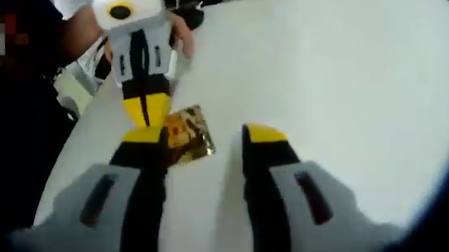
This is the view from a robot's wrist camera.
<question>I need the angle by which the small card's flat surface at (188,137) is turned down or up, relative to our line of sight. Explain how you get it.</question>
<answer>Normal (right, down, forward): [-0.20, -0.46, -0.87]
Result: 26° up</answer>
